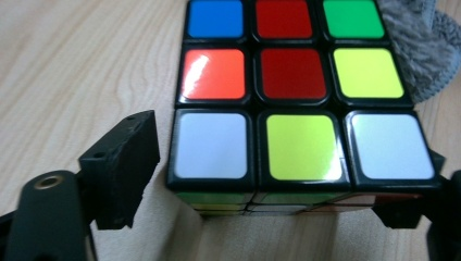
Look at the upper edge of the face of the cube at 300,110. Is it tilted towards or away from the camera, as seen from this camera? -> Away from the camera
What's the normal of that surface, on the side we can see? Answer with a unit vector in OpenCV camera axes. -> (0.01, -0.37, -0.93)
